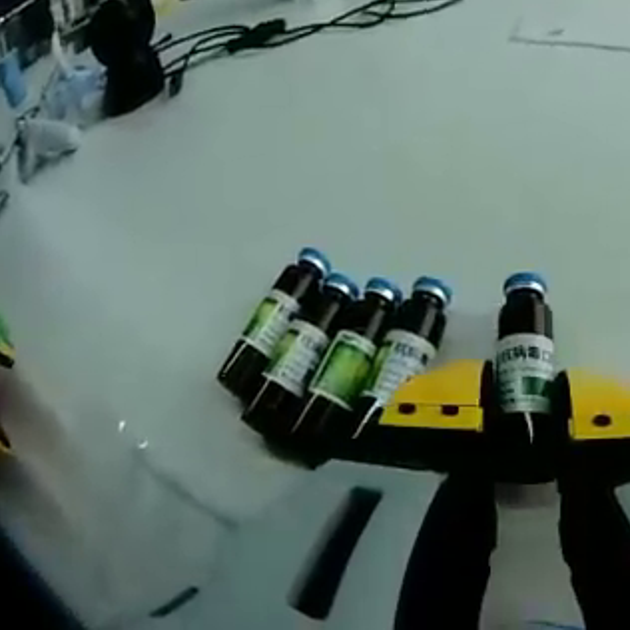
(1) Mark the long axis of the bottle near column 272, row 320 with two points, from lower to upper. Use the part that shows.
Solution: column 229, row 389 and column 318, row 252
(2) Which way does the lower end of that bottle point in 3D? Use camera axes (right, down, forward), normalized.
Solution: (-0.51, 0.78, -0.37)
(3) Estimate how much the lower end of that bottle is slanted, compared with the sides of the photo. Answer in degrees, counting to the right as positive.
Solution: -33
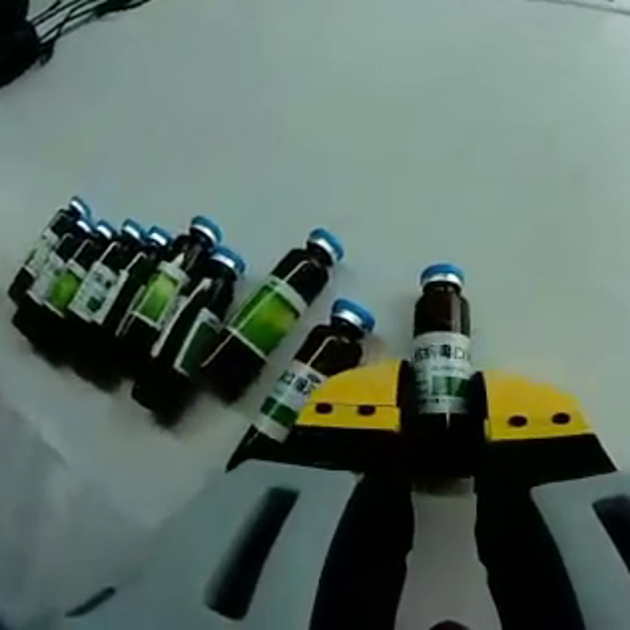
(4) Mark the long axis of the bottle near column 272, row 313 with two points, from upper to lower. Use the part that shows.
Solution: column 333, row 236 and column 212, row 390
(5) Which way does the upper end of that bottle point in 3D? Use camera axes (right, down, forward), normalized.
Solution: (0.58, -0.78, 0.24)
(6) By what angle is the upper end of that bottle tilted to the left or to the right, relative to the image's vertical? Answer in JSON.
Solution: {"direction": "right", "degrees": 38}
